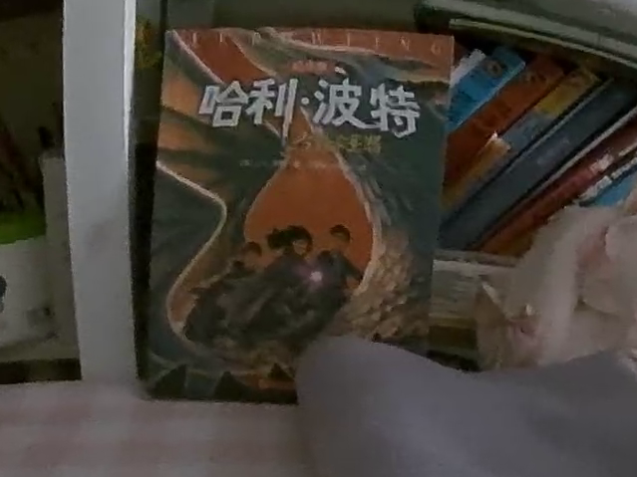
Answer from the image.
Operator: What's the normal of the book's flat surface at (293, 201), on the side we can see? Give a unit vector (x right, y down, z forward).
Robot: x=-0.17, y=-0.05, z=-0.98
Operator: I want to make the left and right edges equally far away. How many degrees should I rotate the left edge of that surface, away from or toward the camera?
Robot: turn it 12 deg toward the camera
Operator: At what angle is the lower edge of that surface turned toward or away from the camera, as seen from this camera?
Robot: 6 deg toward
